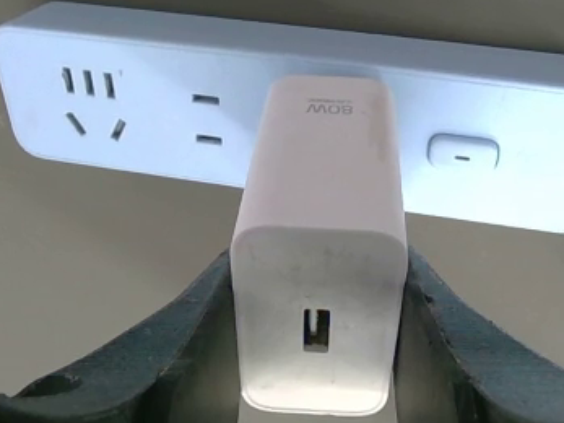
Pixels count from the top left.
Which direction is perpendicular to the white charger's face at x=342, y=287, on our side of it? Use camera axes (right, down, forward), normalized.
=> x=-0.11, y=0.52, z=-0.85
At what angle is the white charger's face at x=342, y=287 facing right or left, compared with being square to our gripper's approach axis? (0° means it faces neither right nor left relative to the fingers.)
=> 3° left.
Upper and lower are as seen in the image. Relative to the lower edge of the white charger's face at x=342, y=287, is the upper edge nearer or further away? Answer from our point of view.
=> Nearer.
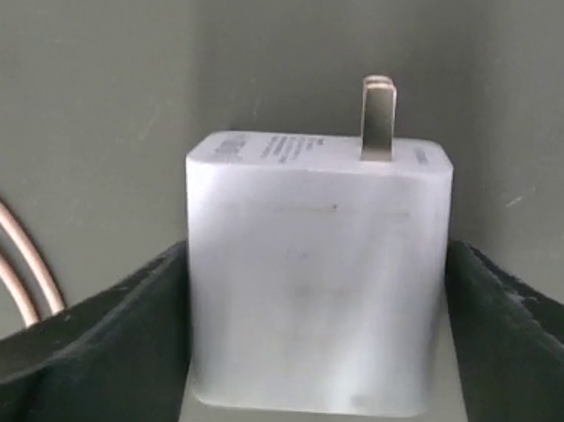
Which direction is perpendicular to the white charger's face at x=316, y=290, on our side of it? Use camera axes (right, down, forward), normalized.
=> x=-0.14, y=0.32, z=-0.94
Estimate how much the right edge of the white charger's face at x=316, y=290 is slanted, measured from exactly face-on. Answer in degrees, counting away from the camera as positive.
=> -6
